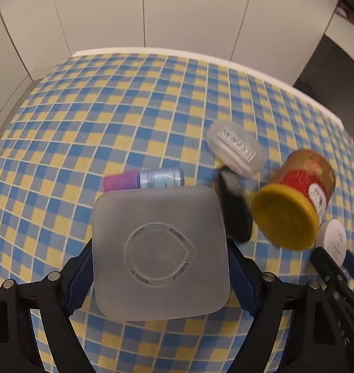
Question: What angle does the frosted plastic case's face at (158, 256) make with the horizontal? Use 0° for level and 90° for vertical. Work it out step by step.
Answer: Normal (right, down, forward): [0.11, -0.33, -0.94]
Up: [0.10, -0.35, -0.93]
Result: 1 deg.

